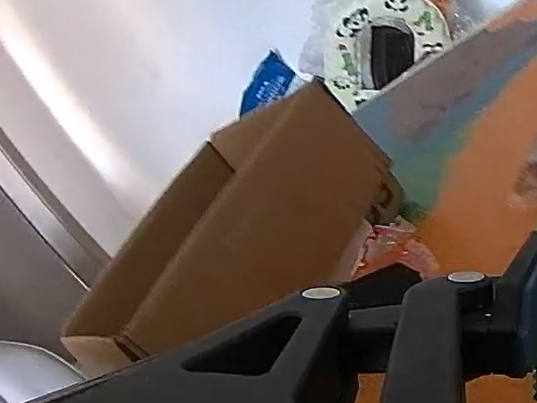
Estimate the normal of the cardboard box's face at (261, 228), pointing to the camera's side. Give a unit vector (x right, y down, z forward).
x=0.44, y=-0.26, z=-0.86
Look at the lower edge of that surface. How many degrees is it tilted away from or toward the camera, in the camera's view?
15° toward the camera
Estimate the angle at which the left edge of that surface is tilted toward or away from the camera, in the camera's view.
26° toward the camera
